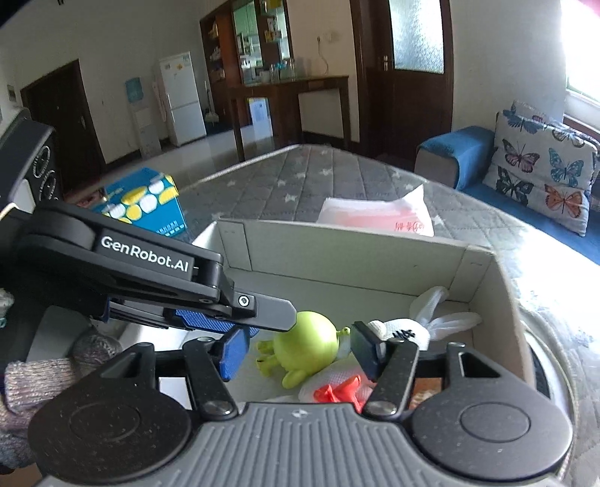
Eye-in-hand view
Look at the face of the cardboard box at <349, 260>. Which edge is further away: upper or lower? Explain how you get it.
Normal (right, down, forward): [-0.29, 0.55, -0.78]
Result: Lower

